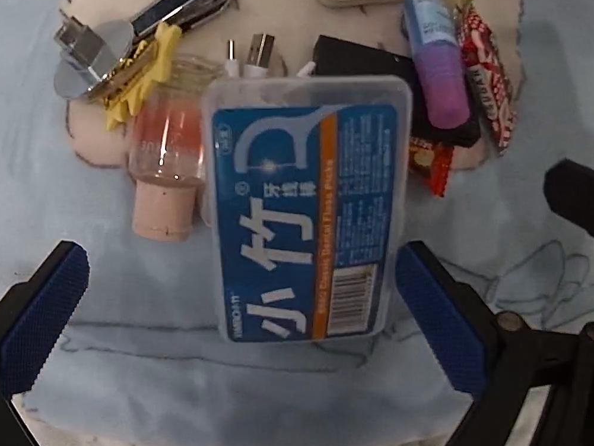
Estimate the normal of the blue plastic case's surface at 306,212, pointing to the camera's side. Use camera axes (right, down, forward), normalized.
(0.11, 0.42, -0.90)
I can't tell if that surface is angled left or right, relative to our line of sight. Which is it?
Right.
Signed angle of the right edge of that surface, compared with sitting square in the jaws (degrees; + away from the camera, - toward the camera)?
-2
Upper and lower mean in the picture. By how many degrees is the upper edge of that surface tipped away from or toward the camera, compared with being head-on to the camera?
23° toward the camera.
